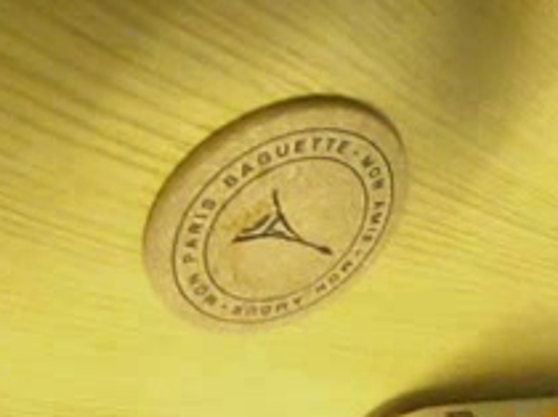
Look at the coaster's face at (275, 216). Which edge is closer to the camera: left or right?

Left.

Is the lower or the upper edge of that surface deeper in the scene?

Lower.

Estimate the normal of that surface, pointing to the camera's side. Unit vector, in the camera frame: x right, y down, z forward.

[0.53, 0.57, -0.63]

